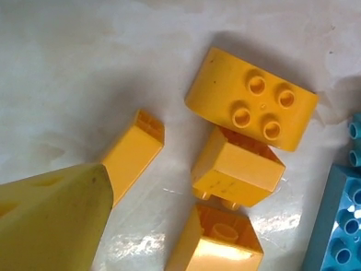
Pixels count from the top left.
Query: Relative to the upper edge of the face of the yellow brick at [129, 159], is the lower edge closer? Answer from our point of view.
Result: no
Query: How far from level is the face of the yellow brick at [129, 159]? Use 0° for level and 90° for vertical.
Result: 1 deg
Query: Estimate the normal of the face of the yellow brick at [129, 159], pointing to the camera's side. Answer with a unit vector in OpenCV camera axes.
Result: [0.03, 0.26, -0.97]
